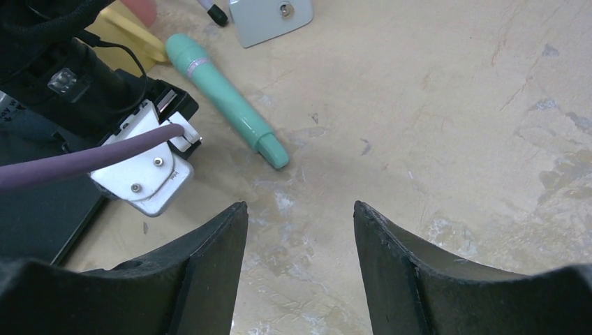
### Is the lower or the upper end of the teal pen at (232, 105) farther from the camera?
the upper end

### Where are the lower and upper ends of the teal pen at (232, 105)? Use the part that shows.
(286, 164) and (169, 38)

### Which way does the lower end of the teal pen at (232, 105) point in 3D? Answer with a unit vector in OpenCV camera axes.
[0.65, 0.69, -0.31]

